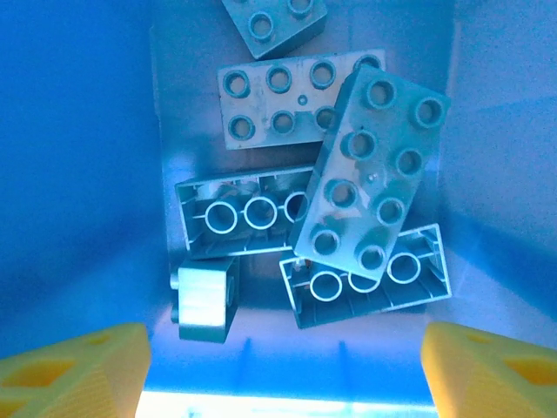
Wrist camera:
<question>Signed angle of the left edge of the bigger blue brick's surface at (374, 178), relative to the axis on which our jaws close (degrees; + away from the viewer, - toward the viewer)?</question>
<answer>2</answer>
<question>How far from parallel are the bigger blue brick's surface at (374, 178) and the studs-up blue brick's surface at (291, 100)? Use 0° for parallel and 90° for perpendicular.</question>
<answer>6°.</answer>
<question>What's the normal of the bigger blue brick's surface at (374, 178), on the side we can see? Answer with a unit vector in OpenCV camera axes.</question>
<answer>(-0.05, 0.15, -0.99)</answer>
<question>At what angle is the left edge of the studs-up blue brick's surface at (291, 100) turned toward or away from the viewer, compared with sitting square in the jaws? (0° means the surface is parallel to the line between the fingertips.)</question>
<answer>Away by 5°.</answer>
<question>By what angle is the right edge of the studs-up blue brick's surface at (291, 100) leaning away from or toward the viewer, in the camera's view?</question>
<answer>Toward by 3°.</answer>
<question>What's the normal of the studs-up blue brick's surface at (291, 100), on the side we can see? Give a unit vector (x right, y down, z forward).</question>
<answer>(-0.10, 0.23, -0.97)</answer>
